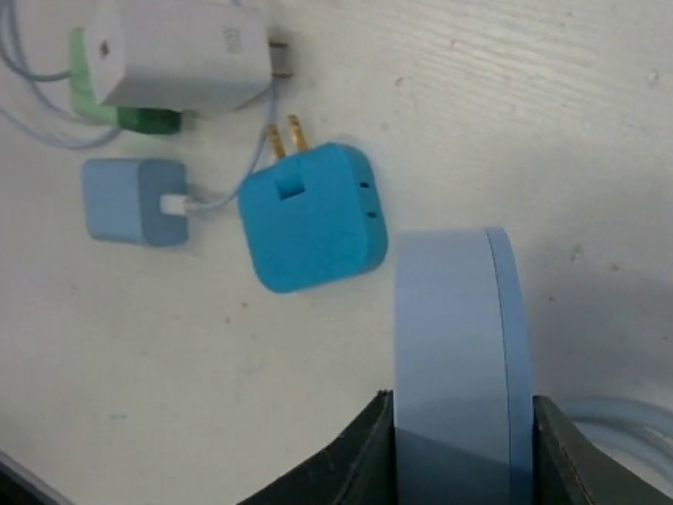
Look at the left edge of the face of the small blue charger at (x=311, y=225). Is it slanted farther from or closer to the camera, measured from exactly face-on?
Farther from the camera
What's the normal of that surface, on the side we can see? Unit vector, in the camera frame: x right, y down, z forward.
x=-0.60, y=0.06, z=-0.79
